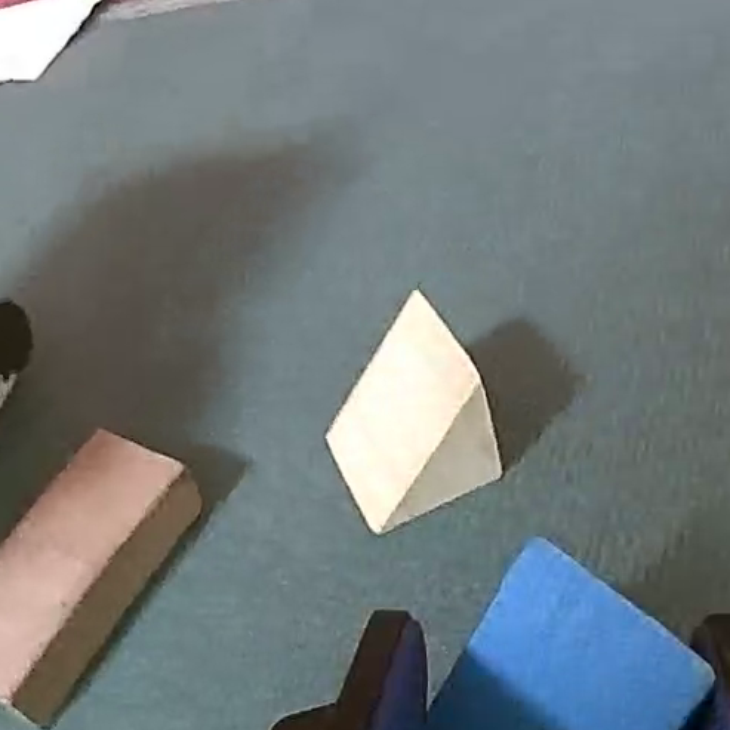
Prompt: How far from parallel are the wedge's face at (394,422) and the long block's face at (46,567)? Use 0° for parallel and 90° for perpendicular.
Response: 49°

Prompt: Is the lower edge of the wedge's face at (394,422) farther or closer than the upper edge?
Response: Closer

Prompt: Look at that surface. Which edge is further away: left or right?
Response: Left

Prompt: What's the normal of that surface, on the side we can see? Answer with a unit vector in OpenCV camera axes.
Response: [-0.87, -0.23, -0.44]

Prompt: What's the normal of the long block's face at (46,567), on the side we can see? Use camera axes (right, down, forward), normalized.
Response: [-0.23, -0.71, -0.67]

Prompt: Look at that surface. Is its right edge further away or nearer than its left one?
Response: Nearer

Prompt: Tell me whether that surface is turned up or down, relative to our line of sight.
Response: Up

